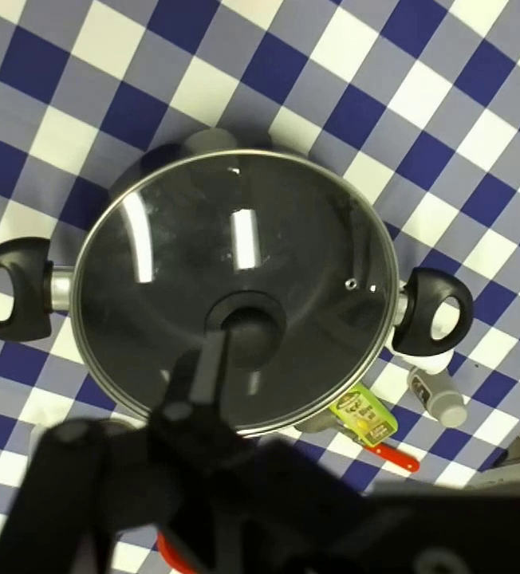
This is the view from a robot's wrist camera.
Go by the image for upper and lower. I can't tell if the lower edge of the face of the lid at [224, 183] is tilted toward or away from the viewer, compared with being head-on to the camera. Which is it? Away from the viewer
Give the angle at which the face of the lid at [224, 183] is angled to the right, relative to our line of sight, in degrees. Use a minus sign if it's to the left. 6
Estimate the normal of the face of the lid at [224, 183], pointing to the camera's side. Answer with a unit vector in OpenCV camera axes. [0.15, 0.50, -0.85]
